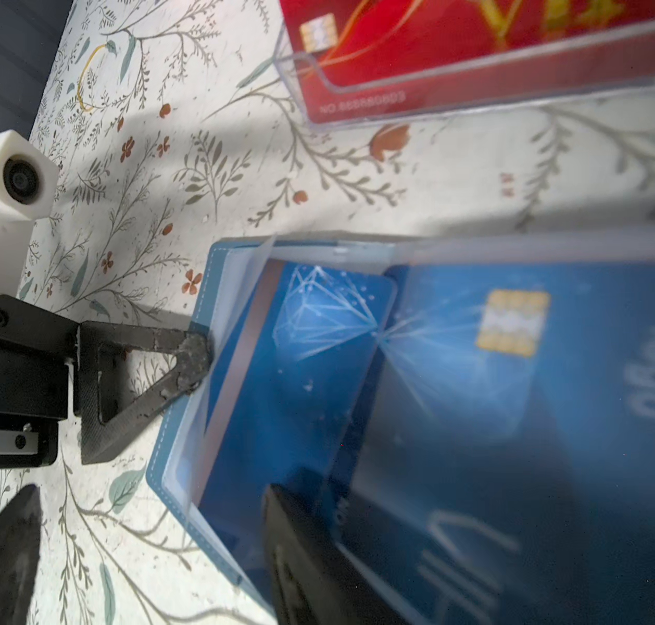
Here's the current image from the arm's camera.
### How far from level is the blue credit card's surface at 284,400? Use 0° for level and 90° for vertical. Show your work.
Normal (right, down, forward): [-0.56, -0.22, -0.80]
Up: [-0.40, -0.23, -0.89]
Result: 10 degrees.

